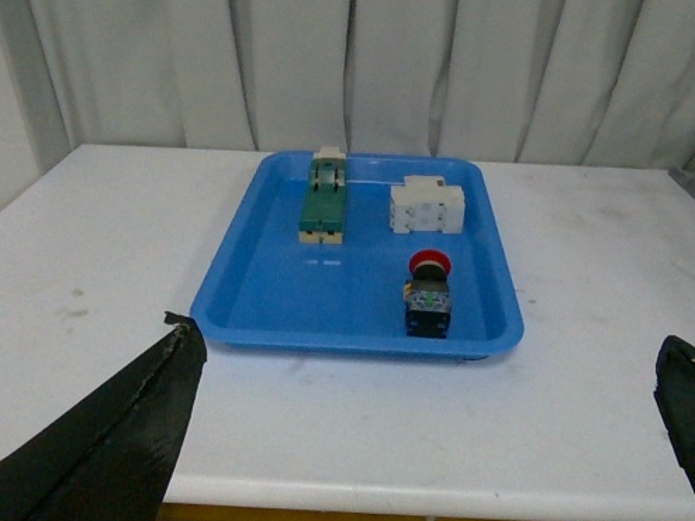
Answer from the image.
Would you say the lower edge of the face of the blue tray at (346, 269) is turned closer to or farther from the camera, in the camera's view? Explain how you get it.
Normal (right, down, forward): [0.00, -0.80, -0.60]
Result: Closer.

